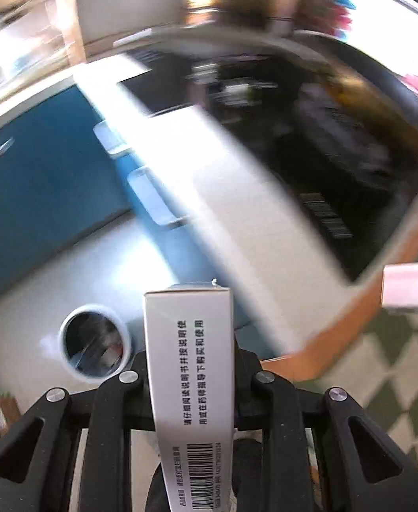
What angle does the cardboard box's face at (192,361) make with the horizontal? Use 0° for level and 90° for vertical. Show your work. Normal (right, down, forward): x=0.04, y=-0.11, z=-0.99
Up: x=0.06, y=-0.38, z=-0.92
Result: 16 degrees
